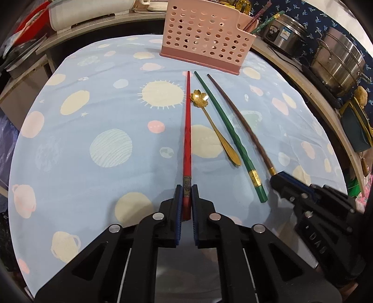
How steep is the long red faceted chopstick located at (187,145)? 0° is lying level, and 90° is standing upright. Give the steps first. Ends: upper (188,70); lower (186,220)
Axis, lower to upper (right, down, forward): (0.02, -0.85, 0.52)
Up: (0.18, -0.49, -0.85)
Result: 2°
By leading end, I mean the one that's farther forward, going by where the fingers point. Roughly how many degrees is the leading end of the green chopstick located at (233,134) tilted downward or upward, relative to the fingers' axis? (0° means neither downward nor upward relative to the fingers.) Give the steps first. Ends: upper (194,71); lower (264,202)
Axis, lower to upper (right, down, forward): (-0.29, -0.85, 0.44)
Fingers: (-0.01, -0.27, 0.96)
Result: 47° up
